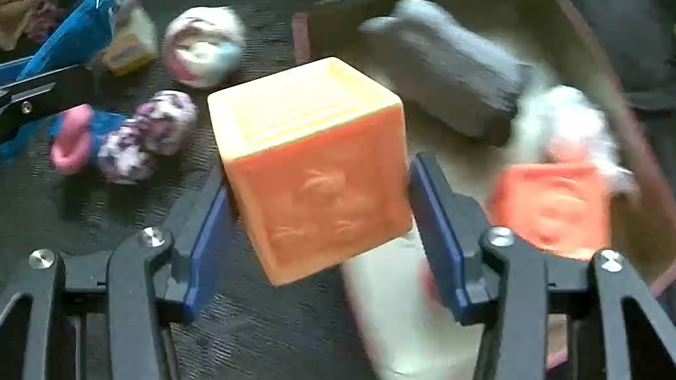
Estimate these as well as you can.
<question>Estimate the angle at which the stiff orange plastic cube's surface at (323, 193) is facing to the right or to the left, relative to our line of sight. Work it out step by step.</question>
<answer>Normal (right, down, forward): [0.31, 0.46, -0.83]
Result: 18 deg right</answer>
